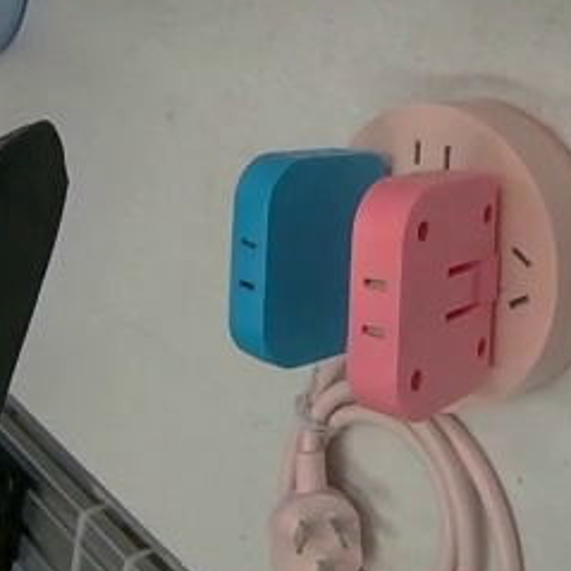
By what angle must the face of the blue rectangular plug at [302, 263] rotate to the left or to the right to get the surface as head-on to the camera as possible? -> Turn it to the left by 40 degrees
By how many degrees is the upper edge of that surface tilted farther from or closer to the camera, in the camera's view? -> Closer to the camera by 15 degrees
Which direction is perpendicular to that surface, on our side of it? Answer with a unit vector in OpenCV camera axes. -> (0.61, 0.22, -0.76)
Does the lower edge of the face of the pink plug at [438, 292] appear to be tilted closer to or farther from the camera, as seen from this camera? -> Farther from the camera
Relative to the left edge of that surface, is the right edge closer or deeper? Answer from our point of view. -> Deeper
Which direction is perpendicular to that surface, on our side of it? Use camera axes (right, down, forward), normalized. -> (0.74, 0.20, -0.65)
